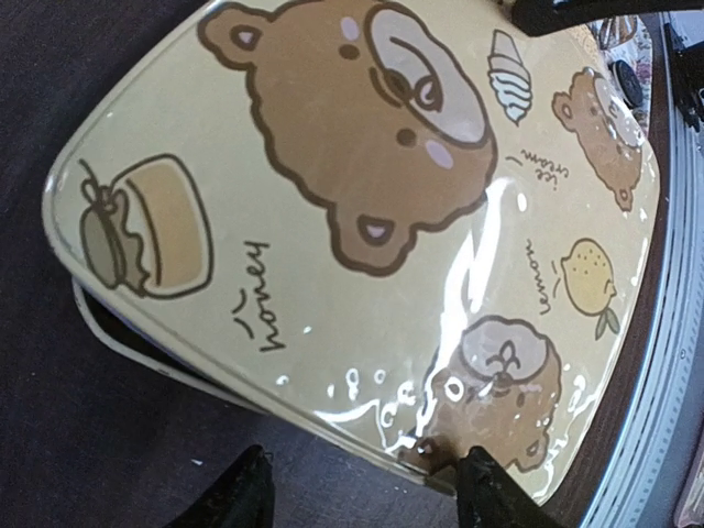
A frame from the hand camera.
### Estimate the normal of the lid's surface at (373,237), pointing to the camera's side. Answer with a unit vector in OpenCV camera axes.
(0.33, -0.07, -0.94)

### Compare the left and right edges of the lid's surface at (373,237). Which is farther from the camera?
Right.

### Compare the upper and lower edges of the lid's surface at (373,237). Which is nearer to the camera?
Lower.

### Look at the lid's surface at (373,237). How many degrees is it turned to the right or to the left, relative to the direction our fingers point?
Right by 24°.

